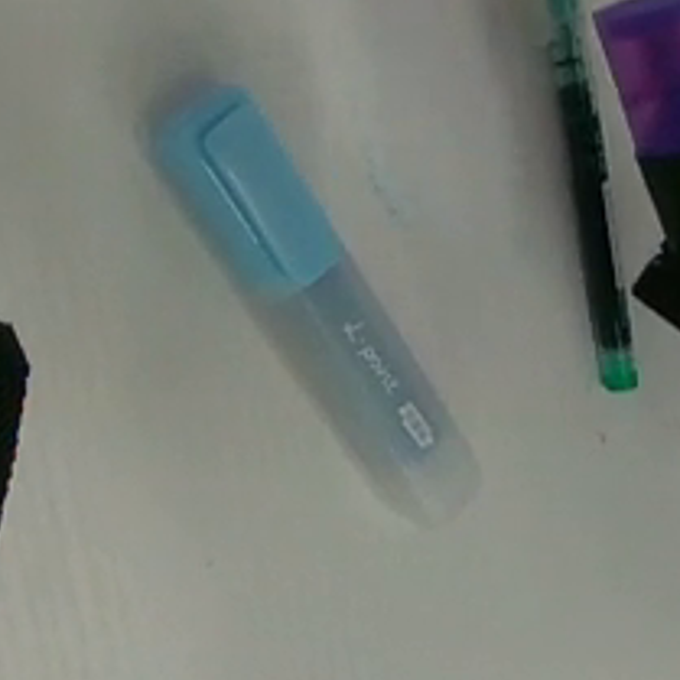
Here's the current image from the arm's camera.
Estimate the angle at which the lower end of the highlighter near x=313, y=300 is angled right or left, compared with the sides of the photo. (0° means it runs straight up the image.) 34° right
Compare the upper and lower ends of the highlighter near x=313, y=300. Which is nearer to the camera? The upper end
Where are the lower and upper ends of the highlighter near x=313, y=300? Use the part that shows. x=454, y=506 and x=175, y=95
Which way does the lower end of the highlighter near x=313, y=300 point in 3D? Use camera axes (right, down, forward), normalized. (0.49, 0.72, 0.49)
